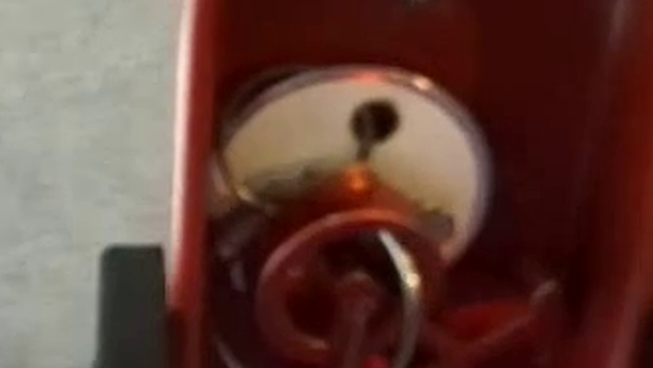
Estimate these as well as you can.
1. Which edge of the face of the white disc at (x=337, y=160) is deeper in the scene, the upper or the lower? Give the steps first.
Normal (right, down, forward): (0.19, 0.43, -0.88)
Result: the lower edge
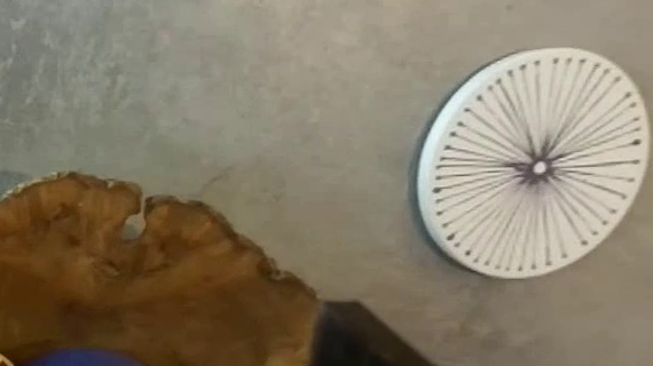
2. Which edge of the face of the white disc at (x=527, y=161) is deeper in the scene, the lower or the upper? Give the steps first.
Normal (right, down, forward): (0.48, 0.21, -0.85)
Result: the lower edge
